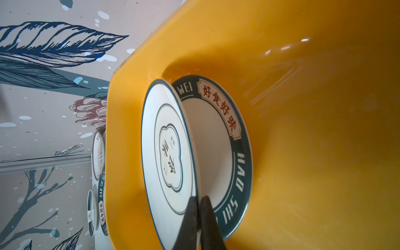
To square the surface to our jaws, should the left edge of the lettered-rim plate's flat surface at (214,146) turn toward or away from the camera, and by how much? Turn it toward the camera by 37 degrees
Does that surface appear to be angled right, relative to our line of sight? No
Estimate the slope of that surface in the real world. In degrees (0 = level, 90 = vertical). 9 degrees
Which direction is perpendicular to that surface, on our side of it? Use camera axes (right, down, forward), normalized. (-0.59, -0.05, -0.81)
